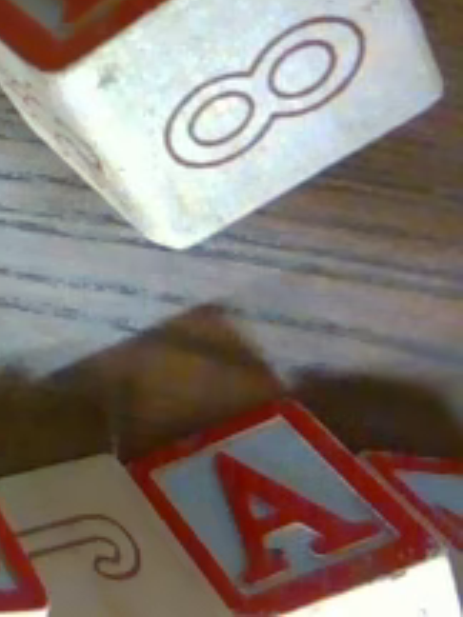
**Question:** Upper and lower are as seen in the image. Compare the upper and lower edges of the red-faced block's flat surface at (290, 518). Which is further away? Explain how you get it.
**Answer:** Normal (right, down, forward): [0.05, -0.59, -0.80]
Result: upper

